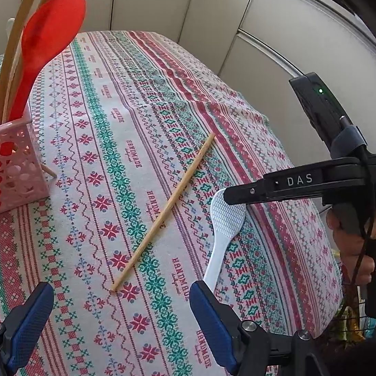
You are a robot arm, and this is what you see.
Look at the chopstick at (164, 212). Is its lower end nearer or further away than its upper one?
nearer
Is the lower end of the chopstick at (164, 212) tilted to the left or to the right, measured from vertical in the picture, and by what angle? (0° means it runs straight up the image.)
33 degrees left
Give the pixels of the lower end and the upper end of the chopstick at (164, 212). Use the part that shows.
(112, 291) and (213, 132)
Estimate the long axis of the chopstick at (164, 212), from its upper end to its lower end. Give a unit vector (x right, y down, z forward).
[-0.41, 0.68, -0.61]
